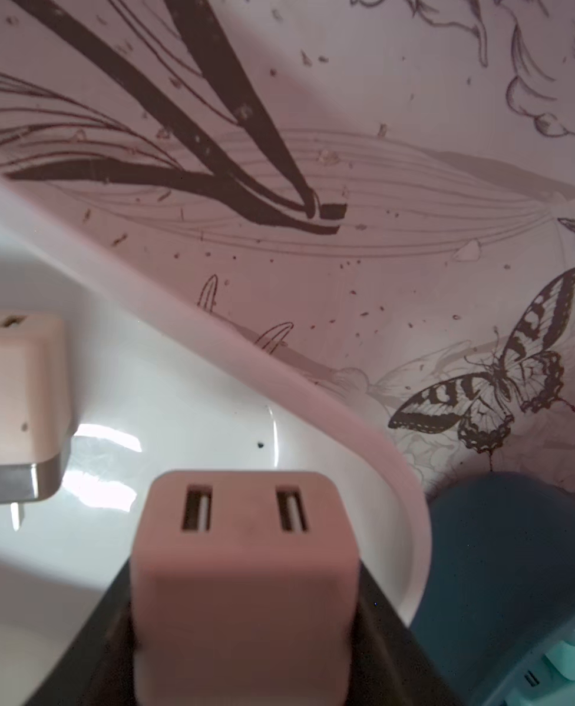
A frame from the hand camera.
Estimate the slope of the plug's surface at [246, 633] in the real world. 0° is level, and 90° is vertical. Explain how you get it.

Normal (right, down, forward): x=0.15, y=0.25, z=-0.96
Up: x=0.31, y=0.35, z=-0.89
Result: 11°

